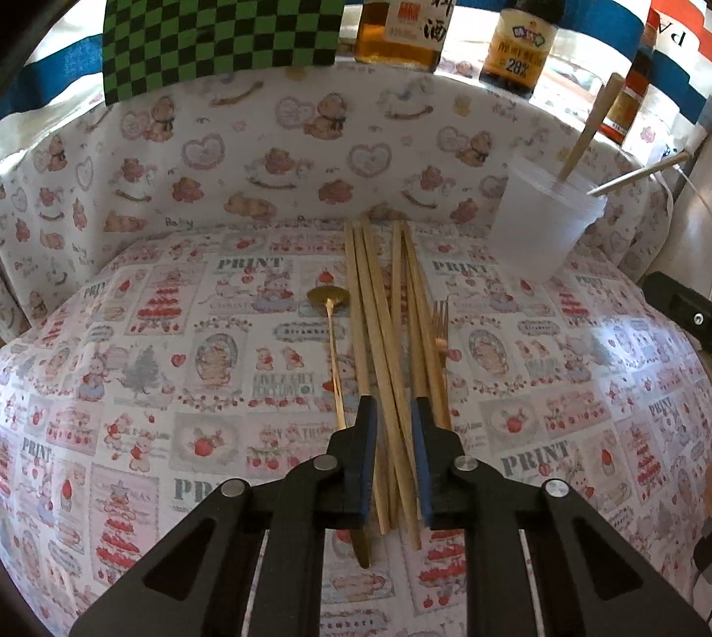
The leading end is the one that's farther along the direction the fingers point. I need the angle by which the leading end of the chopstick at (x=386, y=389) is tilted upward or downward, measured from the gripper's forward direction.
Upward by 35°
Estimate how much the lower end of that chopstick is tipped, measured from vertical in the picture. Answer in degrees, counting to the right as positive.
11
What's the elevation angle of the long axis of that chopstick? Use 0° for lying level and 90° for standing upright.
3°
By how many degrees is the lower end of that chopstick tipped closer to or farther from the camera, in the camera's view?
Closer to the camera by 39°
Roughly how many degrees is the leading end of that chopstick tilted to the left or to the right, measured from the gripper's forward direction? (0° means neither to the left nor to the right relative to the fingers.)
To the left by 12°
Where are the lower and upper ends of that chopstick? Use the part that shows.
(x=418, y=549) and (x=357, y=227)
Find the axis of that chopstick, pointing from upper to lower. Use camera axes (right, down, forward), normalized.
(0.10, 0.74, -0.67)
